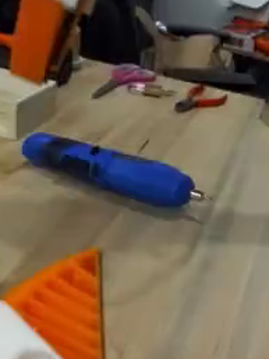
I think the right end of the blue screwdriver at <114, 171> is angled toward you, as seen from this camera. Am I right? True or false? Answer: True
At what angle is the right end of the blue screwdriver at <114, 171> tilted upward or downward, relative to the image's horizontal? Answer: Down by 18°
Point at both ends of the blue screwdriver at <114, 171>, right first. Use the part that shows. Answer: <204, 200> and <23, 142>
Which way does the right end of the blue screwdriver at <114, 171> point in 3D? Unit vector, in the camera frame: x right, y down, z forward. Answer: [0.90, 0.29, -0.32]
